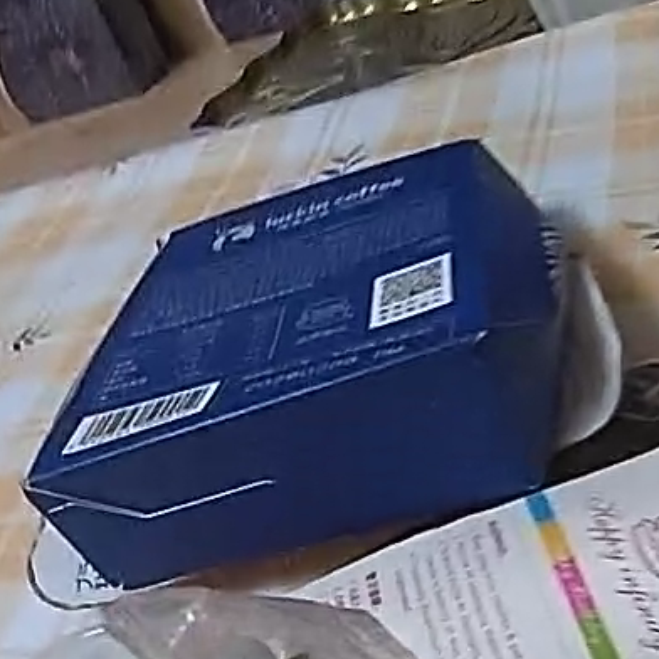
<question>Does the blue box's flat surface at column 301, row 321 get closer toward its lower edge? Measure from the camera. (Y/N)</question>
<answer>Y</answer>
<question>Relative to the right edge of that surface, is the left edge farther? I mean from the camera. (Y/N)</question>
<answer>Y</answer>
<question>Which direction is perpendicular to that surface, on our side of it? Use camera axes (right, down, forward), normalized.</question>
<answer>[-0.35, -0.85, -0.40]</answer>
